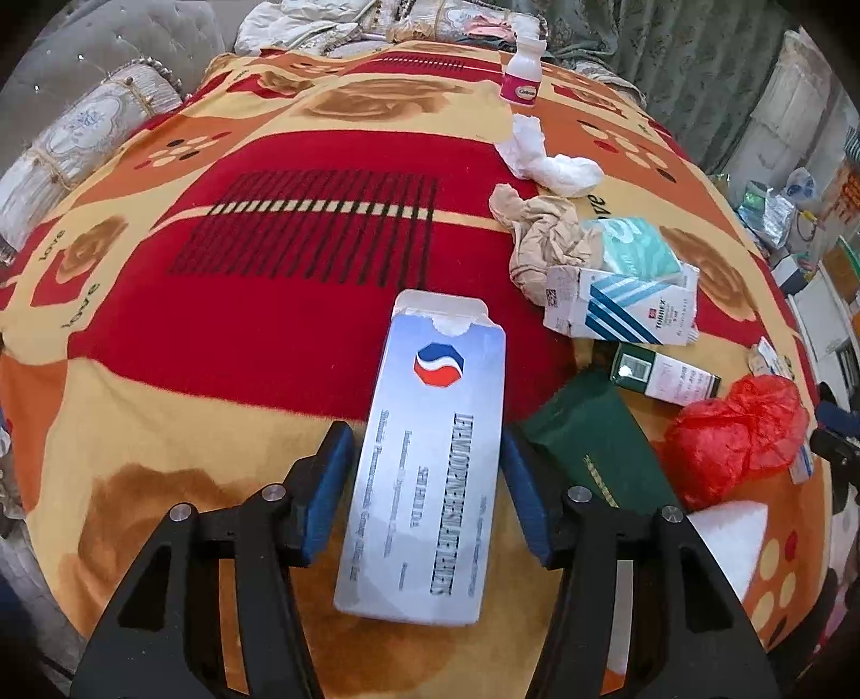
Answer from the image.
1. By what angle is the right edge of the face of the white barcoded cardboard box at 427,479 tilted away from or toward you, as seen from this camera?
Away from me by 5 degrees.
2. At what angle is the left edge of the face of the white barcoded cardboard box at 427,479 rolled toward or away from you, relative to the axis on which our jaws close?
Toward me by 4 degrees.
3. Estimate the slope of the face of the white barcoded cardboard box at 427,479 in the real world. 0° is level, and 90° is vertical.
1 degree.
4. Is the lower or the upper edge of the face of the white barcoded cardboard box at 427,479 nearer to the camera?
The lower edge.
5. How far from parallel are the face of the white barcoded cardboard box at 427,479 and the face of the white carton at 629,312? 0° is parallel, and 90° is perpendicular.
45 degrees.
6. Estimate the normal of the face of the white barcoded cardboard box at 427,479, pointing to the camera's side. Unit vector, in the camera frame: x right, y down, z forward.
[0.10, -0.51, -0.86]
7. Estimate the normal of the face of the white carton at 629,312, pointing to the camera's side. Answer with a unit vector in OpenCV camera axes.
[-0.01, 0.25, -0.97]
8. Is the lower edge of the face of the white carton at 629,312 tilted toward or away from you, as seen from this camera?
Away from me.
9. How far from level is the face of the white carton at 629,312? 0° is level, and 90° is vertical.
44 degrees.
